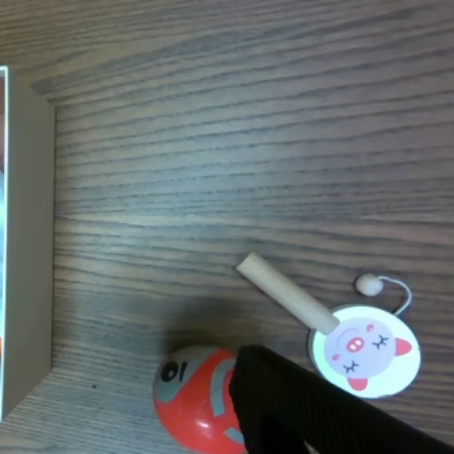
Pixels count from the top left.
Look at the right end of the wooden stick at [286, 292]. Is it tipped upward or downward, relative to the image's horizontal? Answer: downward
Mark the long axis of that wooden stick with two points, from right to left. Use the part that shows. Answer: [333, 329] and [243, 260]
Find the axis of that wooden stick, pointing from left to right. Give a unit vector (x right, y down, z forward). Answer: (0.77, 0.63, 0.06)
